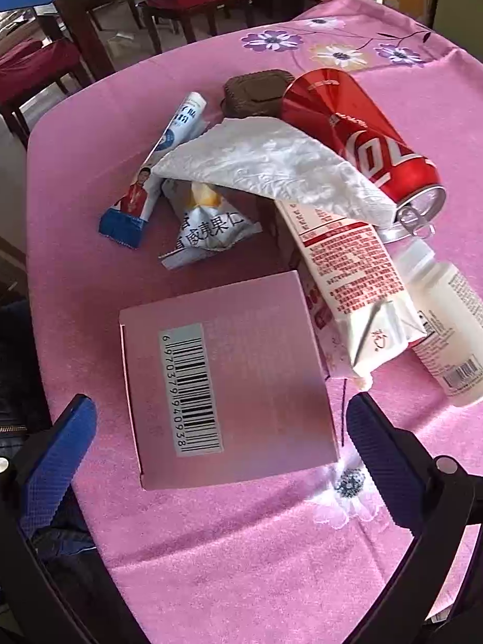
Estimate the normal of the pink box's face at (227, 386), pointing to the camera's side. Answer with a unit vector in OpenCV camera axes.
(-0.10, -0.26, -0.96)
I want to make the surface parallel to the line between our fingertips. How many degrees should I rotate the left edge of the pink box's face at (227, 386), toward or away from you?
turn it toward me by 10 deg
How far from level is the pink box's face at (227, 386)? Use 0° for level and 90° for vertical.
0 deg
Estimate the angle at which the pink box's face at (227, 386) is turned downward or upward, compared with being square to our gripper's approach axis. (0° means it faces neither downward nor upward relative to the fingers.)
up by 32 deg
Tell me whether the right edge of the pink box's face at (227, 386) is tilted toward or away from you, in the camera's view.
toward
